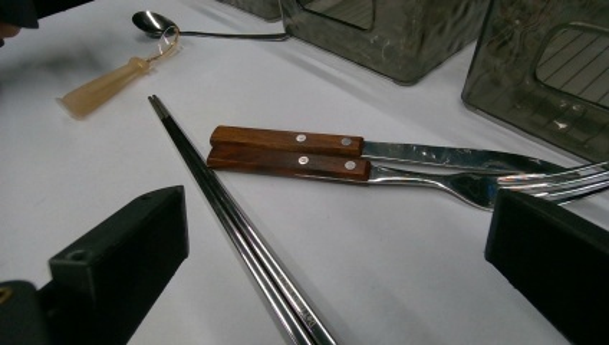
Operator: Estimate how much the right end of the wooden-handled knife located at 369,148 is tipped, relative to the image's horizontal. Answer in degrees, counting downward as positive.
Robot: 6
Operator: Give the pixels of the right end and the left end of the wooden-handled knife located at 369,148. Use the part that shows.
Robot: 563,169 and 210,132
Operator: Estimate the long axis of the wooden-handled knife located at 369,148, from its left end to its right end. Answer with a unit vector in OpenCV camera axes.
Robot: x=0.97, y=0.12, z=-0.22
